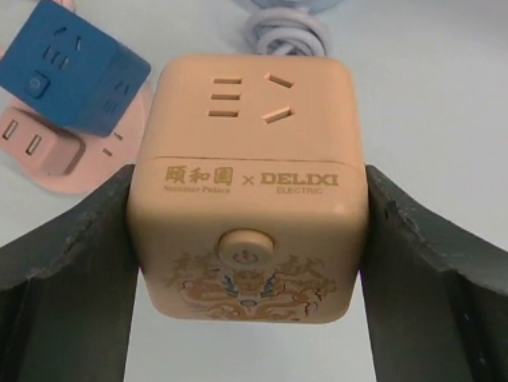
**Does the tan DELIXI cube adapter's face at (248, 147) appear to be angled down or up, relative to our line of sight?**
up

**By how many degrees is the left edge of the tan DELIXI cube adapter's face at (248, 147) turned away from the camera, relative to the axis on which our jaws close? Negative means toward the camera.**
0

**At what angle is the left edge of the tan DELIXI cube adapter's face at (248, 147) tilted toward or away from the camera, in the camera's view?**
1° away

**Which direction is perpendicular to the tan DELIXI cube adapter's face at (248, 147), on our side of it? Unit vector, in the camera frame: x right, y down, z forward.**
x=0.00, y=-0.55, z=-0.83

